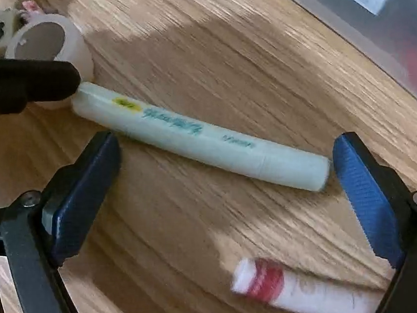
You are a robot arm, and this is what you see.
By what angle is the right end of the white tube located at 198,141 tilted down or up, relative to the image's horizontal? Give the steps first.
Ends: right 327,176; left 73,94
Result: down by 18°
